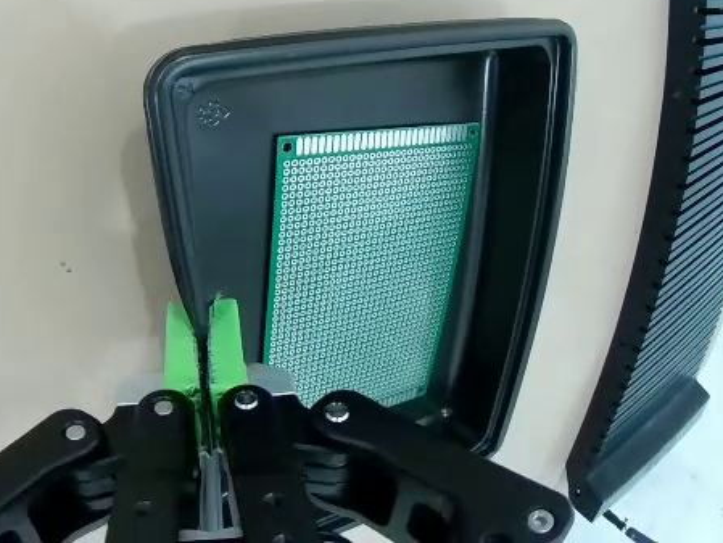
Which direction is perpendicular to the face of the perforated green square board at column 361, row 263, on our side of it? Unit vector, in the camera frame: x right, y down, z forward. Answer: x=0.53, y=0.46, z=-0.72
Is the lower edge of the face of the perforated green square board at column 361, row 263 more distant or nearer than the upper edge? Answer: more distant
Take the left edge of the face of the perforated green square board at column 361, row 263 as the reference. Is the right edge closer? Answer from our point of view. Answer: no
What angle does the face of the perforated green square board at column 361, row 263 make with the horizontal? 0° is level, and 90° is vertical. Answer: 2 degrees
